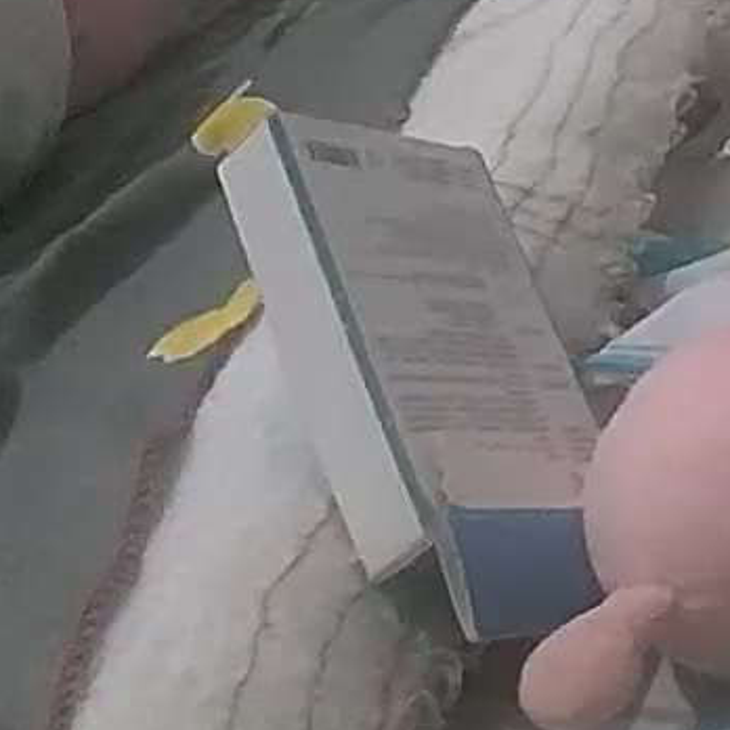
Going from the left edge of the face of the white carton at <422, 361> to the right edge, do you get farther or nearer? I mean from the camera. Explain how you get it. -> Normal (right, down, forward): (0.56, -0.58, -0.59)
Result: farther
